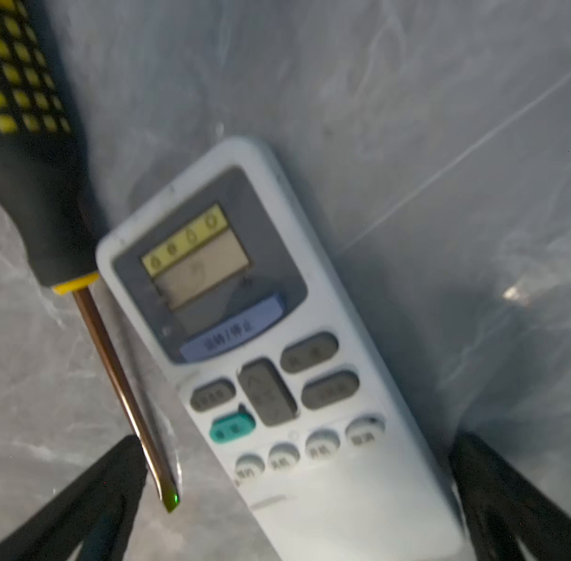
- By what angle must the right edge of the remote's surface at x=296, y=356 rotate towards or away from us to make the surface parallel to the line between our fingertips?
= Turn it away from us by 14 deg
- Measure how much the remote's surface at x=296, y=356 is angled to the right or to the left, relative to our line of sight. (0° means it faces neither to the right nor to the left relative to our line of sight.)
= Left by 16 deg
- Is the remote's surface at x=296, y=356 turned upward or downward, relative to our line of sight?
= Down
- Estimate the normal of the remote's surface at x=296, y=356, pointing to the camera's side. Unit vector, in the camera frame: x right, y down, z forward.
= (-0.28, 0.29, -0.91)
